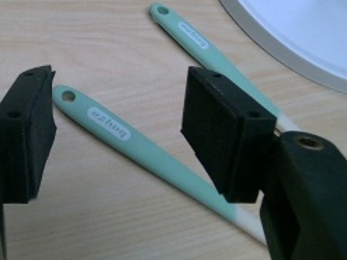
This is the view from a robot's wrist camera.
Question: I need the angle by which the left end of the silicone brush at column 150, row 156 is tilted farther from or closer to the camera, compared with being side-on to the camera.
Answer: 12 deg closer to the camera

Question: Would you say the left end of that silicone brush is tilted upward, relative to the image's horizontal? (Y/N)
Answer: Y

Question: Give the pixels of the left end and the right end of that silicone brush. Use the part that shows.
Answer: column 53, row 88 and column 268, row 237

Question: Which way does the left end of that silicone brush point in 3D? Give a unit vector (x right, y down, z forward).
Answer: [-0.81, -0.56, -0.19]

